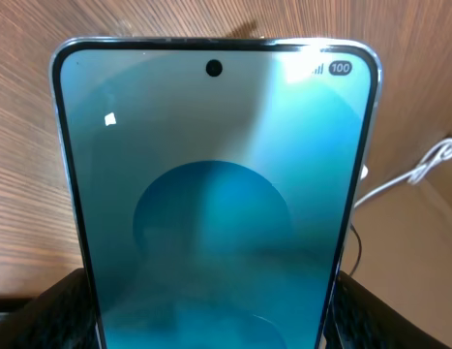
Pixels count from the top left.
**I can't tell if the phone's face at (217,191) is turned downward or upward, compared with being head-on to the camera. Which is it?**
down

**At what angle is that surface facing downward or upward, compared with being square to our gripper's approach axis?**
3 deg up

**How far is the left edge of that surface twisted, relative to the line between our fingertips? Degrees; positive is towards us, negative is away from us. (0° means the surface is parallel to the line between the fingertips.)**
-2

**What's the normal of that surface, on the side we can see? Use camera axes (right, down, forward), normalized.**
[0.01, 0.38, -0.92]

